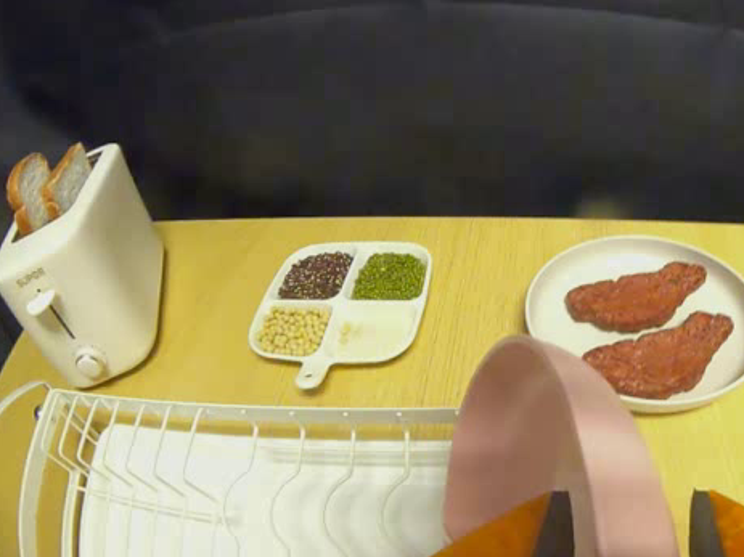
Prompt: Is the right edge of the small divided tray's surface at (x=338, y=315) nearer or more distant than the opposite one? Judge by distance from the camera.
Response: nearer

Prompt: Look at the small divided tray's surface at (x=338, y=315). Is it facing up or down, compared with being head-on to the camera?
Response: up

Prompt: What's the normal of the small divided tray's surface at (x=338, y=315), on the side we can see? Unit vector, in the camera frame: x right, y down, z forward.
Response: [-0.24, -0.70, -0.67]

